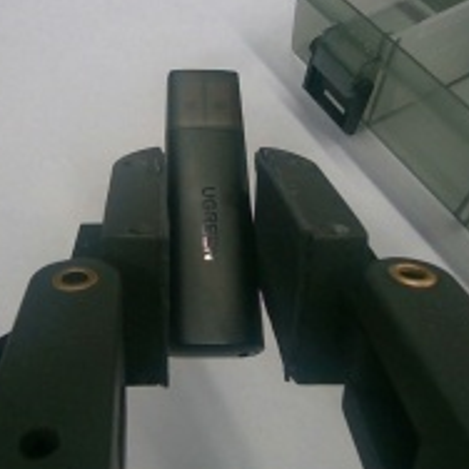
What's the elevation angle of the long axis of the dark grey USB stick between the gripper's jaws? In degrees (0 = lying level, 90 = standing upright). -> 0°
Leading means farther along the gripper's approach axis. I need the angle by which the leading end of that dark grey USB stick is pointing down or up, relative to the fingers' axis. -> Up by 40°
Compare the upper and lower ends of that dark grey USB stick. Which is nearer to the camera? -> Lower
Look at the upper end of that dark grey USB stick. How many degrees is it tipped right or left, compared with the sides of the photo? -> Left by 6°
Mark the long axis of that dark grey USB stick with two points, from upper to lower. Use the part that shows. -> (195,69) and (223,354)
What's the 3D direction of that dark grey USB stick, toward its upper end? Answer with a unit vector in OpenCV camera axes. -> [-0.11, -0.88, 0.47]
